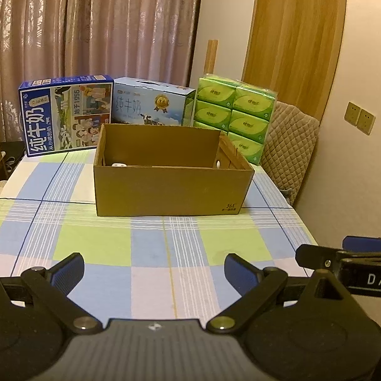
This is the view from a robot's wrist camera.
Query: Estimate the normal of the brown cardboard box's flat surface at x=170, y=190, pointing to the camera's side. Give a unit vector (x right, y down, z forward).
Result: x=0.23, y=0.62, z=-0.75
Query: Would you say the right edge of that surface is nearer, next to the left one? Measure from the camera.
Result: No
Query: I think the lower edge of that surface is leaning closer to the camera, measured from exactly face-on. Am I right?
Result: No
